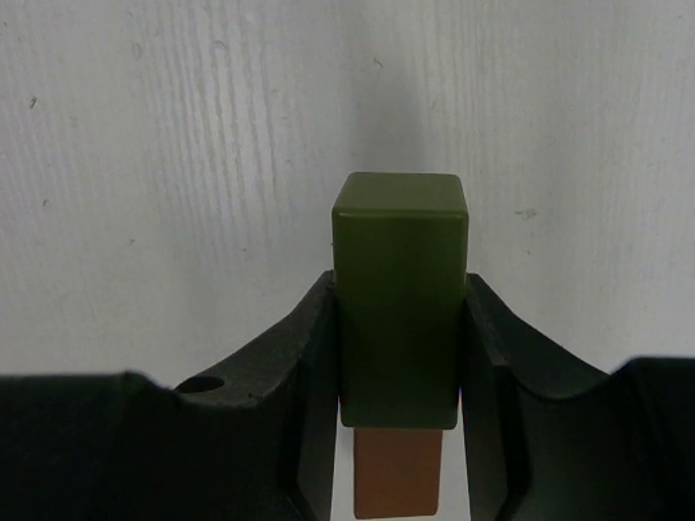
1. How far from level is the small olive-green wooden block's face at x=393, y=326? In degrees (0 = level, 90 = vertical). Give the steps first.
Normal (right, down, forward): (-0.12, 0.42, -0.90)
Up: (-0.02, 0.40, -0.92)
Result: 6 degrees
